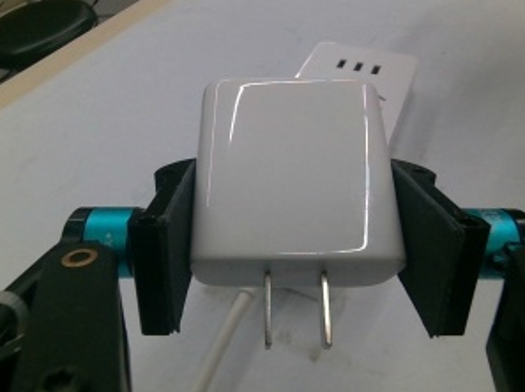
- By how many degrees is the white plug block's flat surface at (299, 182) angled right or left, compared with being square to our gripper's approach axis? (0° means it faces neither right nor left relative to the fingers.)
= Left by 6 degrees
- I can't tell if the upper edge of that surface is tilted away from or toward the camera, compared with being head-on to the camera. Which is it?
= Away
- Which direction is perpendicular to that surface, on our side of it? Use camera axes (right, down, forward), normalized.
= x=-0.07, y=-0.42, z=-0.91
